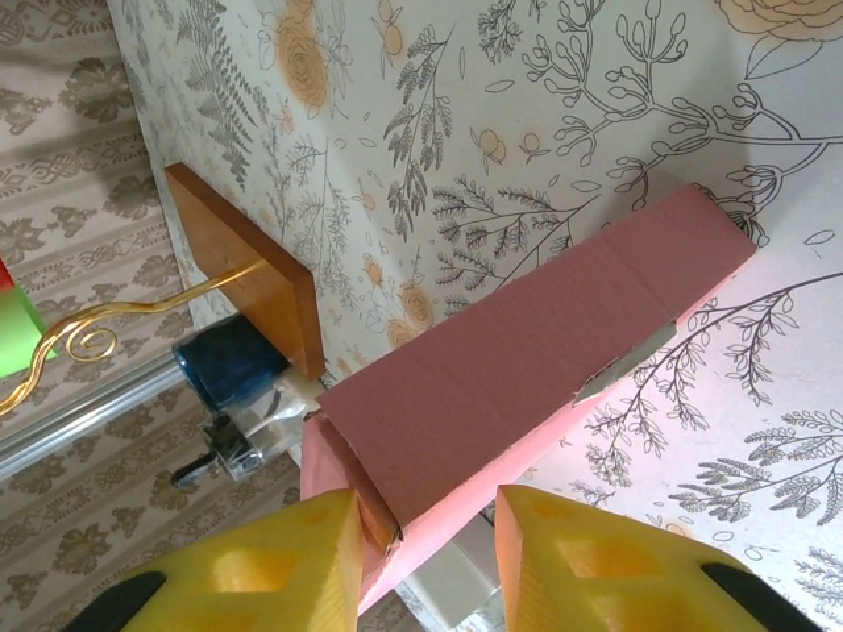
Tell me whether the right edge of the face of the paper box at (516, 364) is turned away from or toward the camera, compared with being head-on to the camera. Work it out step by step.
Normal (right, down, forward): x=0.25, y=-0.50, z=-0.83
Result: Away
